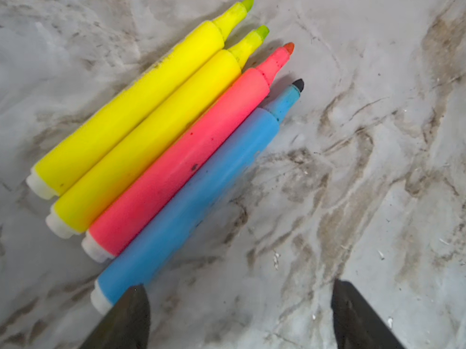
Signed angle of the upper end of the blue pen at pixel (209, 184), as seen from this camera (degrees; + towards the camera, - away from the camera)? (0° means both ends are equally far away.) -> -6
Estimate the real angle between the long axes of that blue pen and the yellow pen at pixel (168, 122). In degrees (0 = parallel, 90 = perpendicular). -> 1 degree
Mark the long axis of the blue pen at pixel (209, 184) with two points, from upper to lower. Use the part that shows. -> (301, 79) and (97, 309)
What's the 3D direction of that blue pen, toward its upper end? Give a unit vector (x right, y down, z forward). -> (0.68, -0.72, 0.16)
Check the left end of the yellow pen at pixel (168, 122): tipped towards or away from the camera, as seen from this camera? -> towards
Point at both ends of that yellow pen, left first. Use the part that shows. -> (53, 231) and (267, 28)
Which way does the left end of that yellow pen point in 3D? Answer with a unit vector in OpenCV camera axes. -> (-0.69, 0.70, -0.17)
